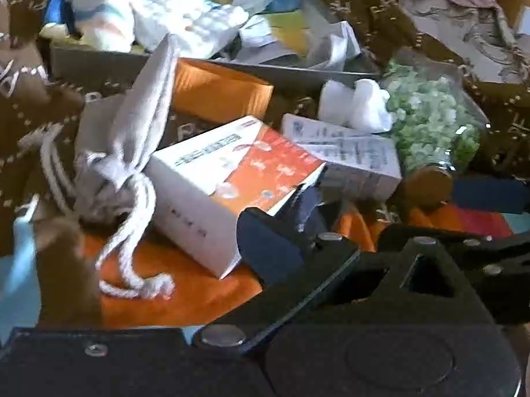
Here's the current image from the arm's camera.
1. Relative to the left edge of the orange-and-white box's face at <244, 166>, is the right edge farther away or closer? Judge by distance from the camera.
Farther away.
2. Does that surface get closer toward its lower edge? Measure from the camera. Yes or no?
Yes.
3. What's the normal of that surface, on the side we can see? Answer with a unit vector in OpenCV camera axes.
(0.39, -0.76, -0.52)
